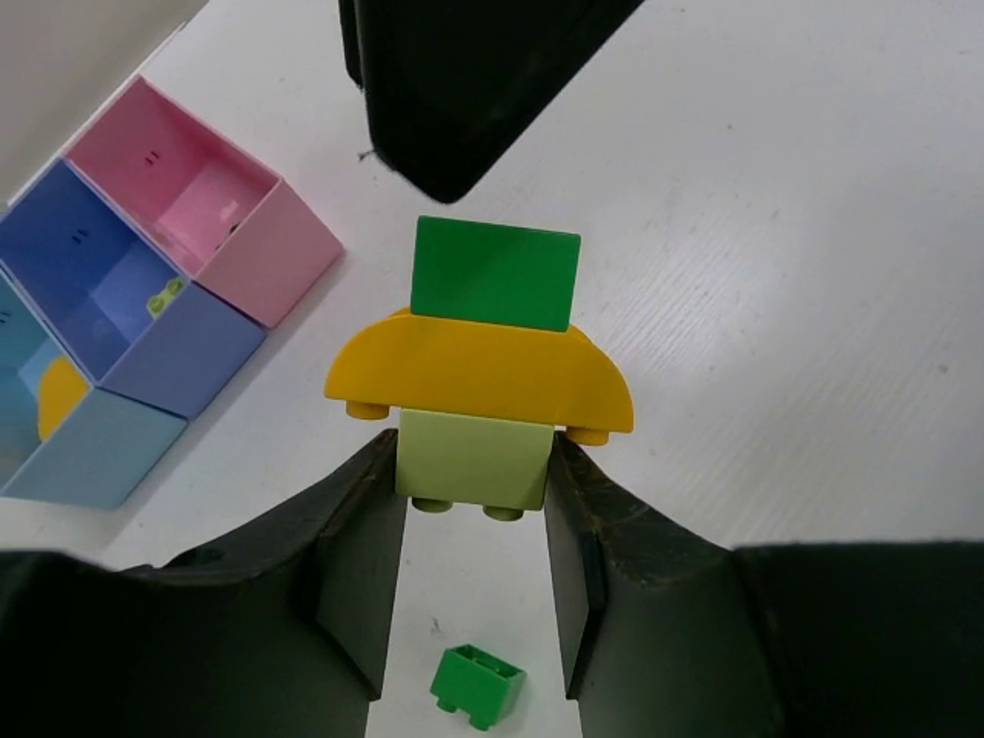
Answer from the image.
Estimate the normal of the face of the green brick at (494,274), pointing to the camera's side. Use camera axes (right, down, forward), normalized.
(-0.02, 0.19, -0.98)
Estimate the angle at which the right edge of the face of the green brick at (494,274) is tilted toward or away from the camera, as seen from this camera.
1° toward.
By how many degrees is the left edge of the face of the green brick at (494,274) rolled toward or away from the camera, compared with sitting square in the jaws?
1° away.
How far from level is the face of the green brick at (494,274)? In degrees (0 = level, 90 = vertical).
35°.
